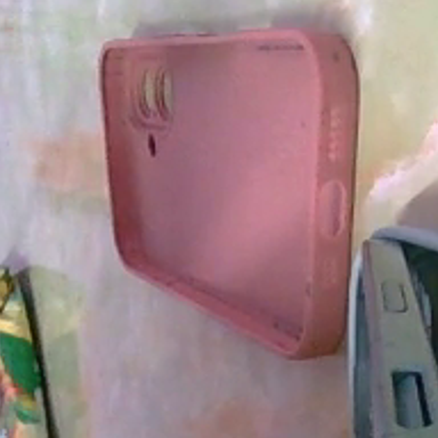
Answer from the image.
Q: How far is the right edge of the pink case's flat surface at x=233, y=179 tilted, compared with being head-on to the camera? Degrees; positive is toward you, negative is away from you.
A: 66
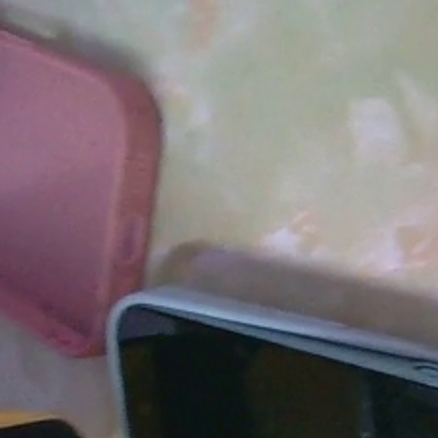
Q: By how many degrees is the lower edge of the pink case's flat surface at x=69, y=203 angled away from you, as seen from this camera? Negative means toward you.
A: 5
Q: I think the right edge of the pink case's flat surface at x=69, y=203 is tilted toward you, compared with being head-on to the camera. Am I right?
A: yes
